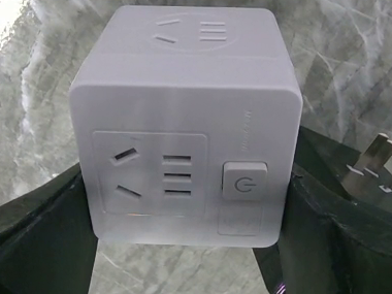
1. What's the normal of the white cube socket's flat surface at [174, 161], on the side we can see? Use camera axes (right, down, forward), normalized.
(-0.04, 0.57, -0.82)
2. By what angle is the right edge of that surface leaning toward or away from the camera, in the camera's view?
6° toward
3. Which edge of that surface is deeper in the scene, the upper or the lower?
Lower
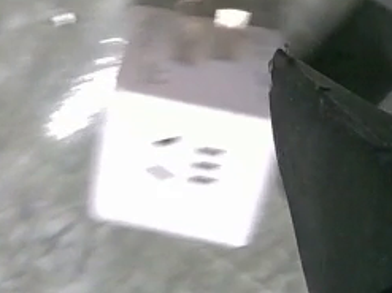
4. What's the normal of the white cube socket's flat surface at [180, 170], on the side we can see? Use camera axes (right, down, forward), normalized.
(-0.09, 0.63, -0.77)
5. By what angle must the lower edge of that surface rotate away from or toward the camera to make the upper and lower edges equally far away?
Turn it 41° toward the camera
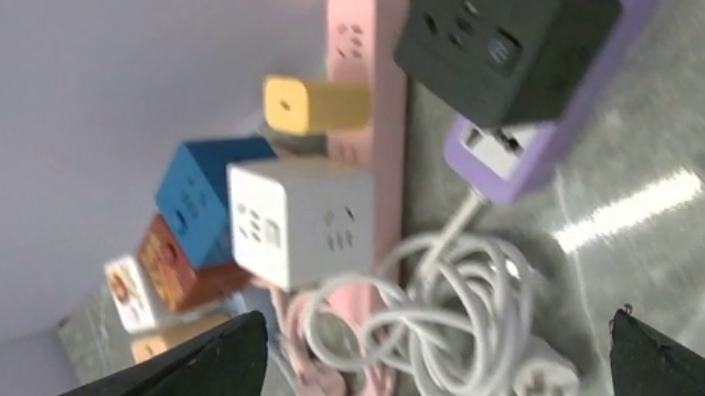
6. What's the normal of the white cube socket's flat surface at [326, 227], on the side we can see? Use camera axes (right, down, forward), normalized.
(0.57, 0.17, -0.80)
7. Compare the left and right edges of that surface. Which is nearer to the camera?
Left
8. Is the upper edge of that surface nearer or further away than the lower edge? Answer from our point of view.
Nearer
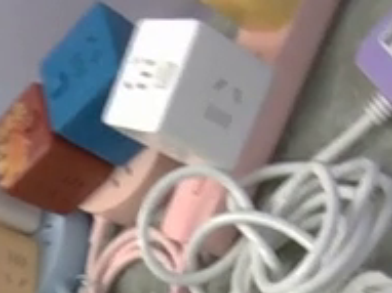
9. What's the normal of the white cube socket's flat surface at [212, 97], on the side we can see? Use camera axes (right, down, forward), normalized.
(0.56, 0.09, -0.83)
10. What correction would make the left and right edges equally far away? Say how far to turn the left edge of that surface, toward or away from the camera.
Turn it 35° away from the camera
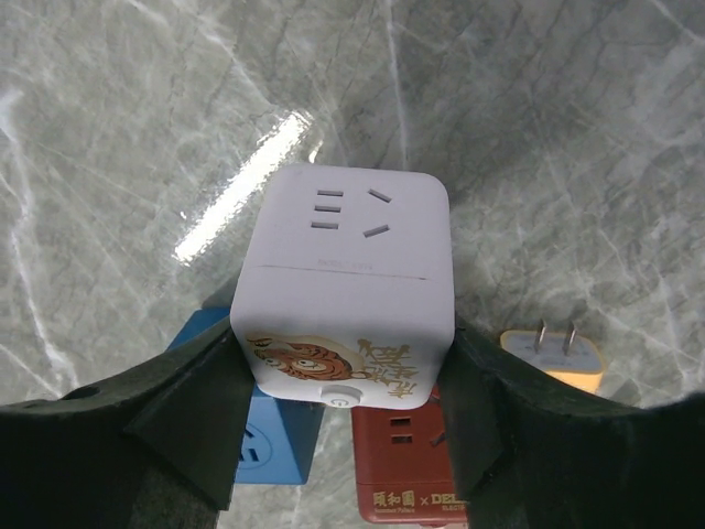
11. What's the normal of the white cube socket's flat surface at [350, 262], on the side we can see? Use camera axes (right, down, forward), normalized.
(0.01, -0.54, -0.84)
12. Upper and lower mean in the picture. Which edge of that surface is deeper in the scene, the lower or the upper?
Upper
